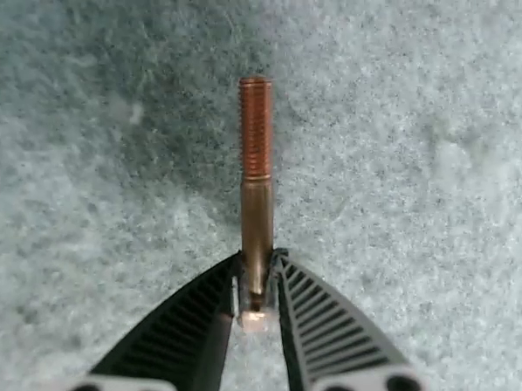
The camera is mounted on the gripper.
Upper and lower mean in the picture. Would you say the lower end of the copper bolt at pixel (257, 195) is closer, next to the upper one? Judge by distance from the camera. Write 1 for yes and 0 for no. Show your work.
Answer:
Ends: lower (258, 310); upper (256, 77)
Axis, upper to lower (right, down, forward): x=0.01, y=0.99, z=0.17
Result: 0
